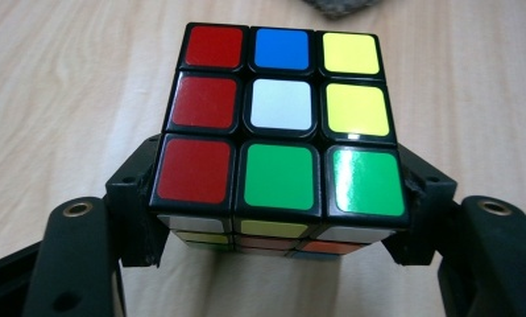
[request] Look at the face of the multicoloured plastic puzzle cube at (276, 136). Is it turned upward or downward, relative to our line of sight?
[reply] Upward.
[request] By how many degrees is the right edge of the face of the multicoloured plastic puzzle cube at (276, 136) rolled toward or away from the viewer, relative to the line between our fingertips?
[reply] 0 deg.
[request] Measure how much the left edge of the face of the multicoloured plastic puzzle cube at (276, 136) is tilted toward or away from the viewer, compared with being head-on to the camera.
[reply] 6 deg toward the viewer.
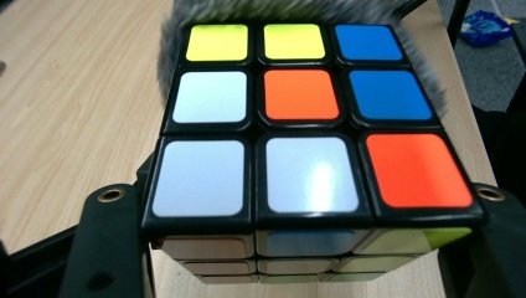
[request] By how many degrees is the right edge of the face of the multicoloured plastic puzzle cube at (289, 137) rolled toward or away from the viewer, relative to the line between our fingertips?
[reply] 3 deg toward the viewer.
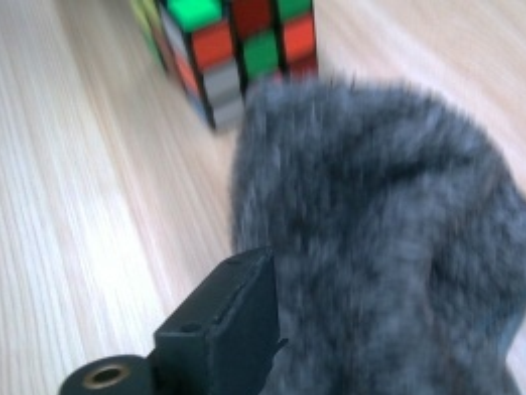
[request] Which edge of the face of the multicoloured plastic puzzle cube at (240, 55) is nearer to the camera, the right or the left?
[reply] The left edge.
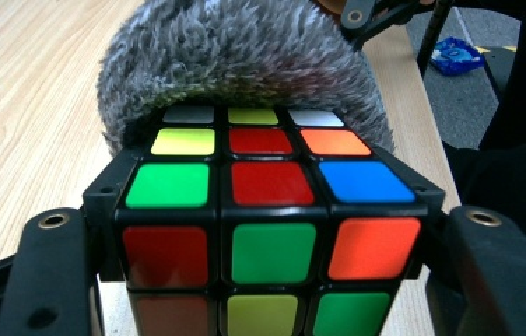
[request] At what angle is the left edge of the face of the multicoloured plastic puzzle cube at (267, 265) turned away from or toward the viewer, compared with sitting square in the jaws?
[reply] 1 deg toward the viewer.
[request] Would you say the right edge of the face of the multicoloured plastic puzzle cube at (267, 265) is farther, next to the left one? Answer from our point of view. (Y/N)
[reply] Y
